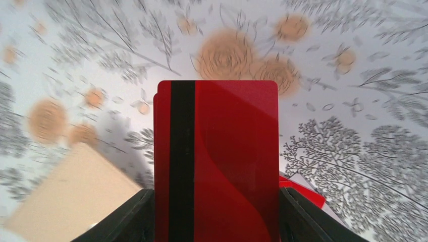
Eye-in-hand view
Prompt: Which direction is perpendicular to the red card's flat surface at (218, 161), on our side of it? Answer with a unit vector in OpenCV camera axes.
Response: x=-0.01, y=-0.10, z=-0.99

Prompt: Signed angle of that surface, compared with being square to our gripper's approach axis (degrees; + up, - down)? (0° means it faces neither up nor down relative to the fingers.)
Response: 31

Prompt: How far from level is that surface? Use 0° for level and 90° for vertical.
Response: 10°.

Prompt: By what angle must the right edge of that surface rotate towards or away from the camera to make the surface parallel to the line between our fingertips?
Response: Turn it 2° towards the camera.

